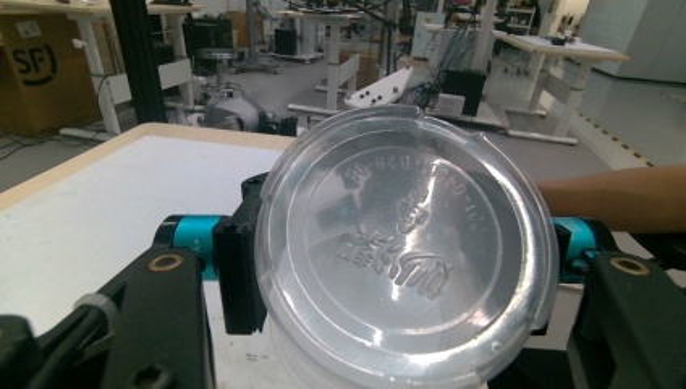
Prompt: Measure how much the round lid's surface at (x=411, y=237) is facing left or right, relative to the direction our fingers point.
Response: 3 degrees left

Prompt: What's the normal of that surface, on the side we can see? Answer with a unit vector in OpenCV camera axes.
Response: x=-0.05, y=-0.25, z=-0.97

